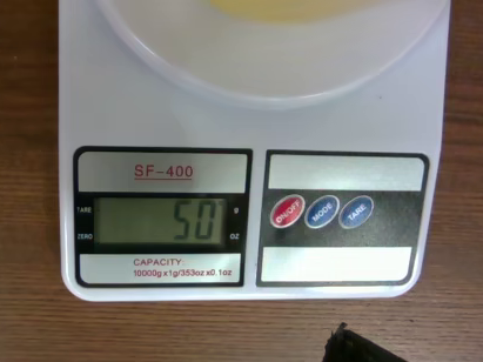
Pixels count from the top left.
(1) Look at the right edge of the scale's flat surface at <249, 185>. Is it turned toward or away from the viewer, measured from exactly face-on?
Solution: away from the viewer
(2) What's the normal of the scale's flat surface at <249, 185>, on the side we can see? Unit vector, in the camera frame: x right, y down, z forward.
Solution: (0.28, 0.09, -0.95)
